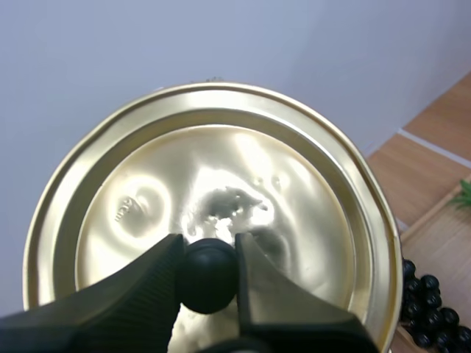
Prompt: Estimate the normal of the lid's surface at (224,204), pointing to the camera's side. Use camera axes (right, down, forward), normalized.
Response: x=-0.02, y=-0.11, z=-0.99

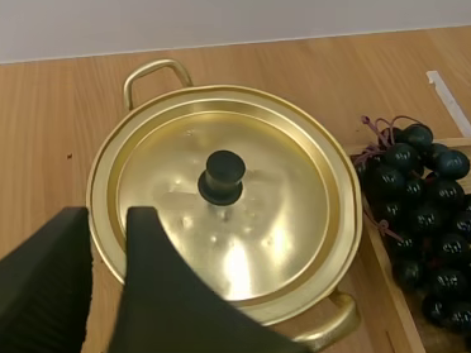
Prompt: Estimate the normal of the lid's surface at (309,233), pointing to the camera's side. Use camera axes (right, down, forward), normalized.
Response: x=0.07, y=-0.54, z=-0.84

